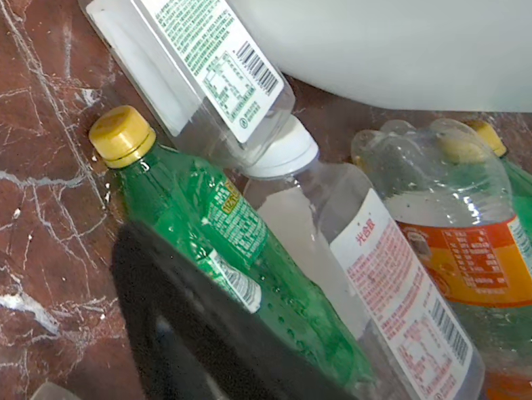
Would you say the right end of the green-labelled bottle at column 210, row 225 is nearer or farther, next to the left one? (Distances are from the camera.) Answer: Farther
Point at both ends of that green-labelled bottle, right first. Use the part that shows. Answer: column 374, row 381 and column 99, row 119
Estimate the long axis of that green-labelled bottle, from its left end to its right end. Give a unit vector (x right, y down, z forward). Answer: x=0.59, y=0.60, z=0.54
